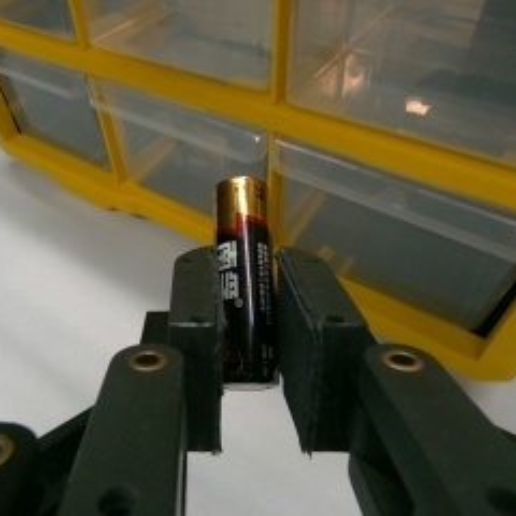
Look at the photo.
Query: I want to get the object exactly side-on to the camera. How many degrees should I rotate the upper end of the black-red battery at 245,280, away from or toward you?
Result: Turn it 18° toward me
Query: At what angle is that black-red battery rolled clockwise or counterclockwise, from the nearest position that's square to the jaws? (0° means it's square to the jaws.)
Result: 2° counterclockwise
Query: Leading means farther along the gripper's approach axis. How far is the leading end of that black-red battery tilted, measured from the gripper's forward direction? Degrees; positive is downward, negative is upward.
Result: -52
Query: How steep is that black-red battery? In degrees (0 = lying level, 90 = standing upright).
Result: 21°
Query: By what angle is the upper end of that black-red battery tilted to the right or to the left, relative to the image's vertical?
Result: 4° to the left
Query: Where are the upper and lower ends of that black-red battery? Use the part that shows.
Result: 239,176 and 252,386
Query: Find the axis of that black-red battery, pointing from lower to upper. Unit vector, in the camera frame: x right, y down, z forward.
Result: [-0.07, -0.94, 0.34]
